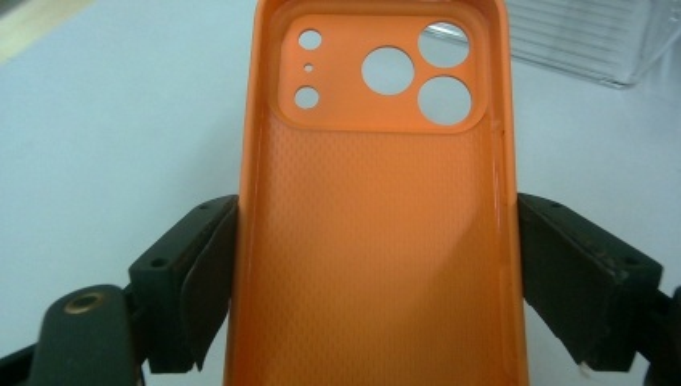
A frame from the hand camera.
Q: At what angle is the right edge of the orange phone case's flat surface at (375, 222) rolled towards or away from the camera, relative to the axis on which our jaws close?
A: 1° towards.
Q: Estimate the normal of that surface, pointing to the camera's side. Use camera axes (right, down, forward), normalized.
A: [-0.02, -0.18, -0.98]
